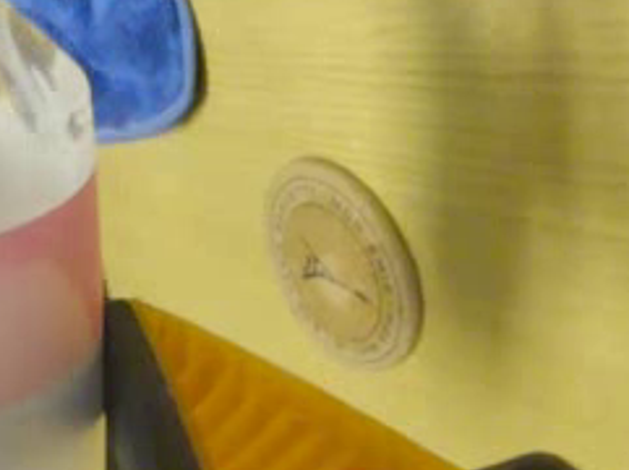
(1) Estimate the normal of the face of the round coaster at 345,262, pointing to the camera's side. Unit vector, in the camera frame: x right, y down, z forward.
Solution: x=-0.79, y=0.41, z=-0.46
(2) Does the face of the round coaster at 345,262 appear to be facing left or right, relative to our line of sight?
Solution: left
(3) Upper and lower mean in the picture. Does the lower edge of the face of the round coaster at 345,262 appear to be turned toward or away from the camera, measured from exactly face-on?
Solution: away
